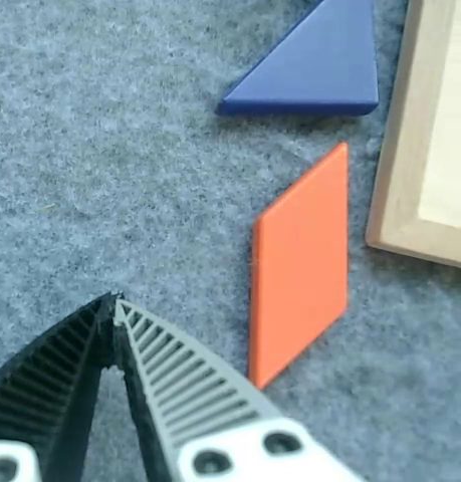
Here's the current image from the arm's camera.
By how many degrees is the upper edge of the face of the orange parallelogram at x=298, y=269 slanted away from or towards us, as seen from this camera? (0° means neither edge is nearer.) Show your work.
Normal (right, down, forward): x=0.23, y=-0.07, z=-0.97
Result: 1 deg away.
